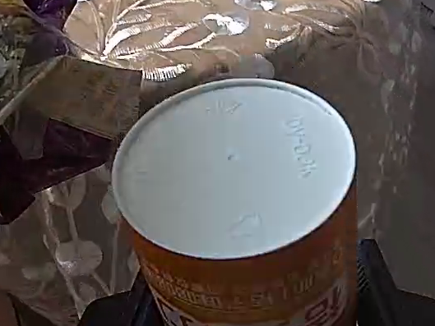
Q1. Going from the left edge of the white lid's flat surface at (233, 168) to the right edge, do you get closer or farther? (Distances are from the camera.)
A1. Closer

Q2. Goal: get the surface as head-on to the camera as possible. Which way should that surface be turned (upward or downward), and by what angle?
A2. Turn it down by 38°

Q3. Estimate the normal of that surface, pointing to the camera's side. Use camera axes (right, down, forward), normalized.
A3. [-0.15, -0.63, -0.76]

